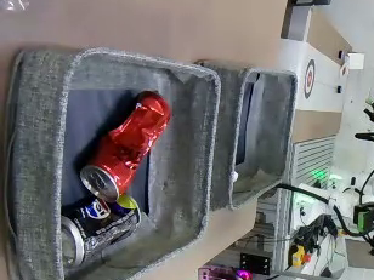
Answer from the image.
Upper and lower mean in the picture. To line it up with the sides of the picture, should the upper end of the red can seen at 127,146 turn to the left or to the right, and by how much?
turn it 38° left
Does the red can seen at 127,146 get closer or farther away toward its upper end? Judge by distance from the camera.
farther away
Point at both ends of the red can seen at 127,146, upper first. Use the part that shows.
165,100 and 93,193
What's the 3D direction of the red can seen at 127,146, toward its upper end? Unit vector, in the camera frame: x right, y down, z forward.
(0.48, -0.65, 0.59)
